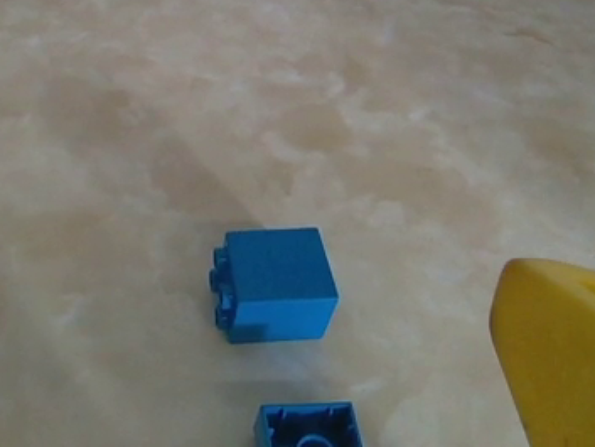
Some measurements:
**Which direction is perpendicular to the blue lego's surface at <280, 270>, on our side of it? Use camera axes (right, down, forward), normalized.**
[0.18, -0.56, -0.81]

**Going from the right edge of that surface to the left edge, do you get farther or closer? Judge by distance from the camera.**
Closer

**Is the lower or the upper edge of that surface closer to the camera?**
The lower edge

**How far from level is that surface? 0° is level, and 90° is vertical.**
2°

